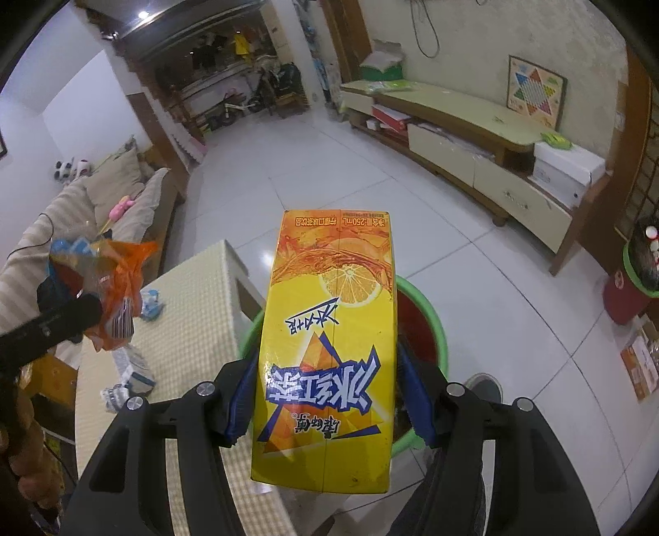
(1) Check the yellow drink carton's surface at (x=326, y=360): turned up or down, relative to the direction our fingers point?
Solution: Up
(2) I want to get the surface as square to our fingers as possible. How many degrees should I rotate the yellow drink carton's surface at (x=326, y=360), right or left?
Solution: Turn it 6 deg right
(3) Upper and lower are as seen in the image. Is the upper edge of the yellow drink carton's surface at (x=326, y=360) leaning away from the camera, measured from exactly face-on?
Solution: Yes
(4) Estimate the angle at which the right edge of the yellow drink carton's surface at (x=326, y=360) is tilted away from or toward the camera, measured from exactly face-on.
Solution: 5 deg toward
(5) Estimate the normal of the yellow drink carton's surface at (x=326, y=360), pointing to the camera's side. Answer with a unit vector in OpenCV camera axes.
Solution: [-0.07, -0.49, -0.87]
